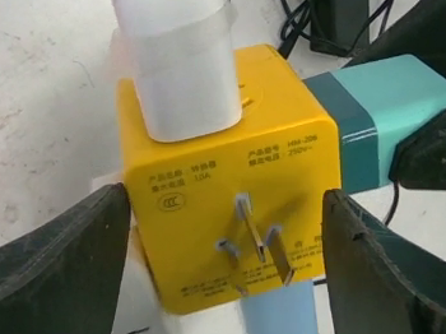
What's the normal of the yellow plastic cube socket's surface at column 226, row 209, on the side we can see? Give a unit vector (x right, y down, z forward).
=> [0.22, 0.47, -0.85]
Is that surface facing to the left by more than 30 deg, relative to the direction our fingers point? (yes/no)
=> No.
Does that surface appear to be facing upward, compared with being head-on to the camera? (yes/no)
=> No.
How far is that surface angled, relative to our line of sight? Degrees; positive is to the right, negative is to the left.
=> 16
